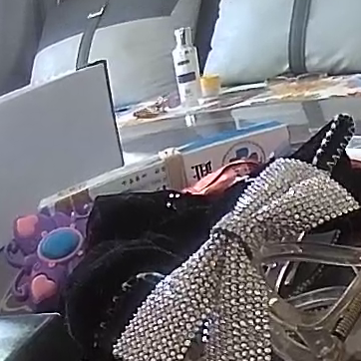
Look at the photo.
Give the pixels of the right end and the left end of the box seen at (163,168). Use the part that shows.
(289,134) and (41,212)
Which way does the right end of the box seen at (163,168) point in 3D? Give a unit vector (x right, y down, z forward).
(0.96, -0.25, 0.11)
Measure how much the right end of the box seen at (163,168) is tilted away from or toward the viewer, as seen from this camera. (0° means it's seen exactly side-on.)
Away by 6 degrees.
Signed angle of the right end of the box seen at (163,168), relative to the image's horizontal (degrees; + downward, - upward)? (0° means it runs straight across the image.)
-17
